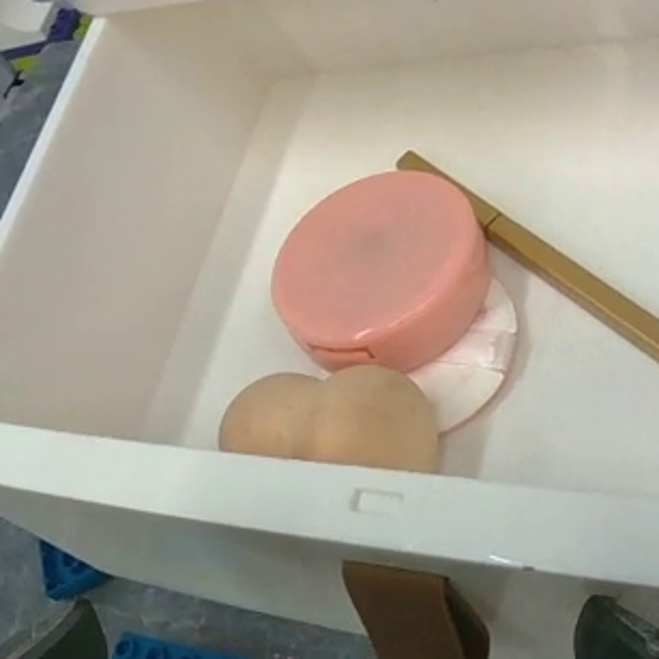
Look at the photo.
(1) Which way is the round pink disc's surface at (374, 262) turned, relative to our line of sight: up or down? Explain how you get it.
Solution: Normal (right, down, forward): x=-0.39, y=-0.58, z=-0.71
Result: up
